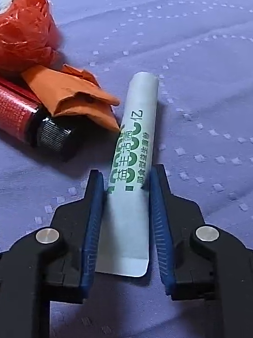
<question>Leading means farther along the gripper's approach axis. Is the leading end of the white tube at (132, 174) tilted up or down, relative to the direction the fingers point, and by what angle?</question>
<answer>39° up</answer>
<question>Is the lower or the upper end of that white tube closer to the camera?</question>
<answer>lower</answer>
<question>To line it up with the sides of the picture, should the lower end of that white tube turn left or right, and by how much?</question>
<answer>turn it 7° right</answer>
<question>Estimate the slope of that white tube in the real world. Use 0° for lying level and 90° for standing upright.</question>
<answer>4°</answer>
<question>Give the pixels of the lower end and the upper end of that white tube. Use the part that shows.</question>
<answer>(119, 275) and (144, 72)</answer>
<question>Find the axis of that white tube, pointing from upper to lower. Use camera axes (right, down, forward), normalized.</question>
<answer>(-0.12, 0.91, -0.40)</answer>
